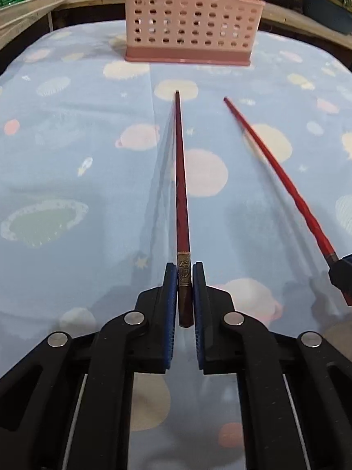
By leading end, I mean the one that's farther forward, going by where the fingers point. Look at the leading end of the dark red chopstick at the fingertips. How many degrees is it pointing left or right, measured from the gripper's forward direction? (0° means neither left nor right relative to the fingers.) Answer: Left by 2 deg.
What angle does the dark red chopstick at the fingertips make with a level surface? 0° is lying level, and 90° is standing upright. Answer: 13 deg.
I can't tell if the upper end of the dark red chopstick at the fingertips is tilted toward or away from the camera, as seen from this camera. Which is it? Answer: Away.
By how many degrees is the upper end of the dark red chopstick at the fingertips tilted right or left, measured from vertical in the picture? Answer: Left by 2 deg.
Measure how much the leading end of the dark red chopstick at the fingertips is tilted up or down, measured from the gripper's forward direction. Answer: Up by 30 deg.
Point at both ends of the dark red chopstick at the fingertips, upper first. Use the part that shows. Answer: 177,91 and 187,328
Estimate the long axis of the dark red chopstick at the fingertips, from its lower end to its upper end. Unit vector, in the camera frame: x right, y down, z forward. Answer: (-0.02, -0.80, 0.60)
